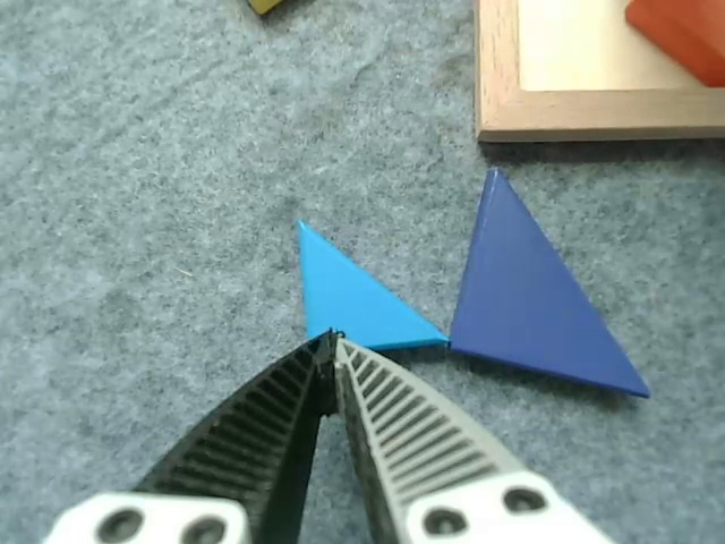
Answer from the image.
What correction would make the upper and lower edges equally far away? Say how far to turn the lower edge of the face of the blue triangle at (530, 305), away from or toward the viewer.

turn it 1° away from the viewer

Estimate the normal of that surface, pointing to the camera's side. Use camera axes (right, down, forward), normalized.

(-0.09, -0.08, -0.99)

